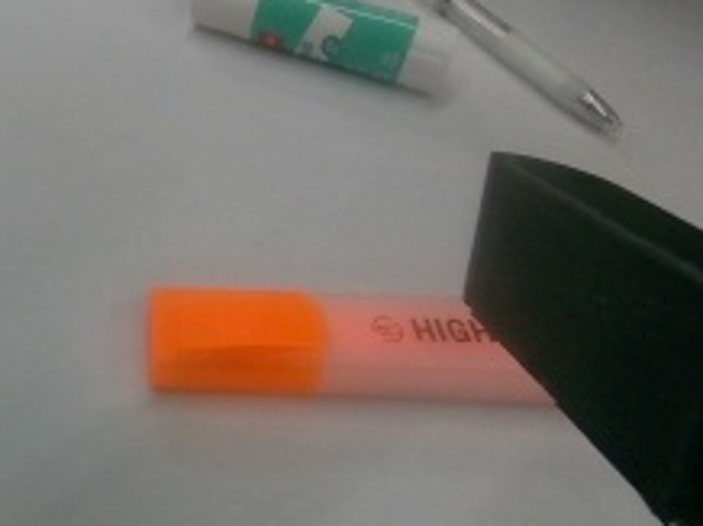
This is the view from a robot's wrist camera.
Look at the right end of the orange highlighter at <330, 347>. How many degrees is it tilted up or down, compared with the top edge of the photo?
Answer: down by 3°
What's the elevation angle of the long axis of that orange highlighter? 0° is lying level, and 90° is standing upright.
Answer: 1°
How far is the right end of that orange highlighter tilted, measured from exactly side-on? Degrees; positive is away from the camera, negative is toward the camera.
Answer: 22
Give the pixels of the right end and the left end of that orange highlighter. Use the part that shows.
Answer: <545, 357> and <147, 339>
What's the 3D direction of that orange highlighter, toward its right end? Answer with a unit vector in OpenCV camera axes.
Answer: x=0.93, y=0.02, z=0.37
